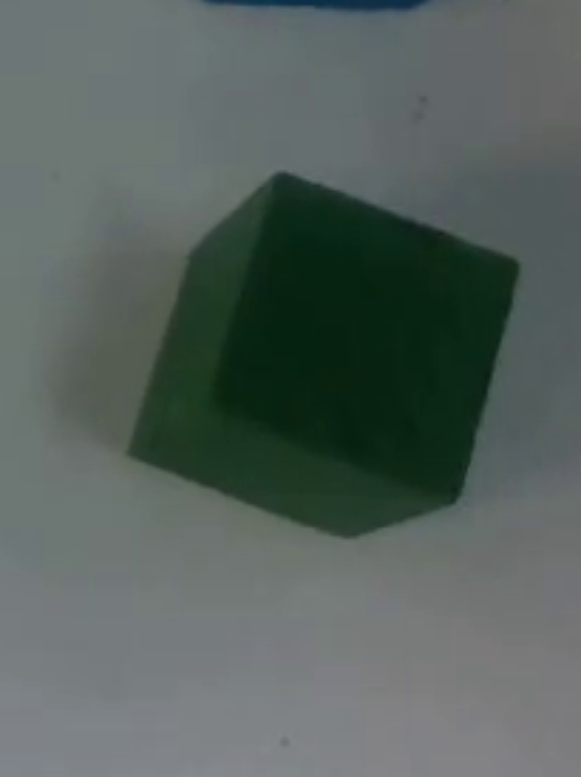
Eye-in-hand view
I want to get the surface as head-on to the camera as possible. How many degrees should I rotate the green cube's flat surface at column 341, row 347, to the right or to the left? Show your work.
Normal (right, down, forward): [0.30, -0.22, -0.93]
Result: Turn it 20 degrees left.

